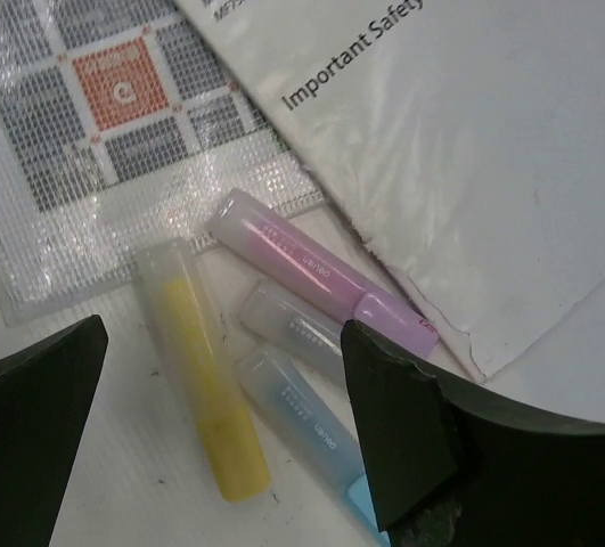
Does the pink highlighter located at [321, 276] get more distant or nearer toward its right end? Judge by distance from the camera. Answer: More distant.
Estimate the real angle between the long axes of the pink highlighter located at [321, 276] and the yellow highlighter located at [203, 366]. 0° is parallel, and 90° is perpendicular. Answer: 37°.
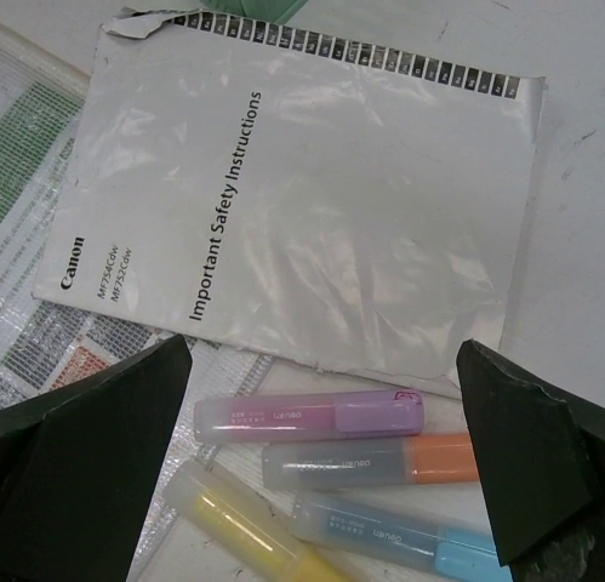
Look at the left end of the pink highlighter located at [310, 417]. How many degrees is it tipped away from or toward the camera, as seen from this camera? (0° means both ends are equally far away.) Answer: 13° away.
